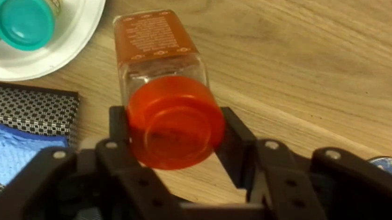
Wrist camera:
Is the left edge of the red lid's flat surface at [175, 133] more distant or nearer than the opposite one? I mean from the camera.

nearer

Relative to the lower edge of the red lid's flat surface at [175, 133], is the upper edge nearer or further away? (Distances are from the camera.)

nearer

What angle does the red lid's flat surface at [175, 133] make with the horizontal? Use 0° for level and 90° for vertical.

12°

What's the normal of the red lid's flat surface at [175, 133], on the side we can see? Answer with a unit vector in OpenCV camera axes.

x=0.27, y=0.52, z=-0.81

